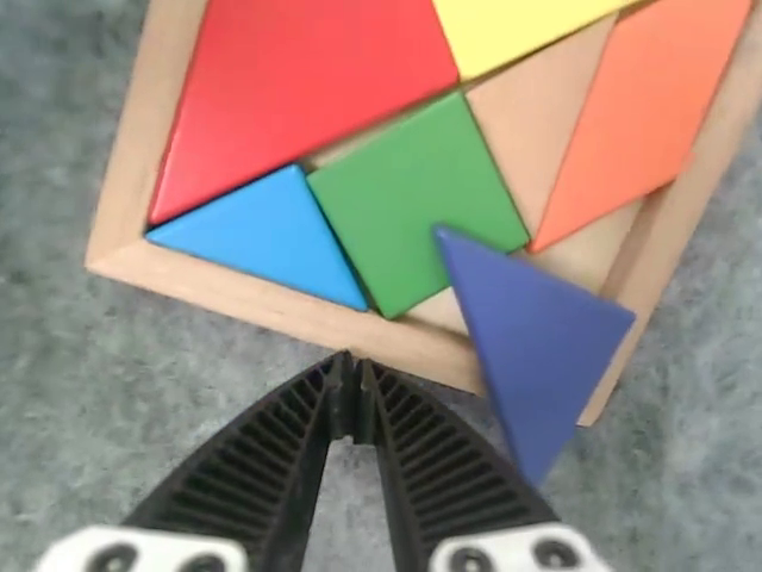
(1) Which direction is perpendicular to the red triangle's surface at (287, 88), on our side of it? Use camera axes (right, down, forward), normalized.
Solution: [0.07, 0.24, -0.97]
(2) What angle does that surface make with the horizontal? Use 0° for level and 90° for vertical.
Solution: 2 degrees.
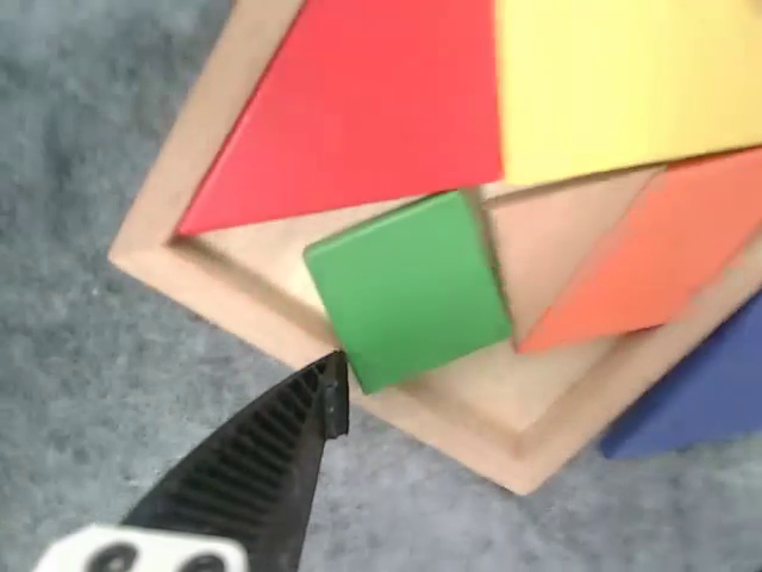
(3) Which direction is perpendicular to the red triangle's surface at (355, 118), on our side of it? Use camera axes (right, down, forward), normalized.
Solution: [0.01, 0.43, -0.90]
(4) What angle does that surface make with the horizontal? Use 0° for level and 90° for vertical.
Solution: 4 degrees.
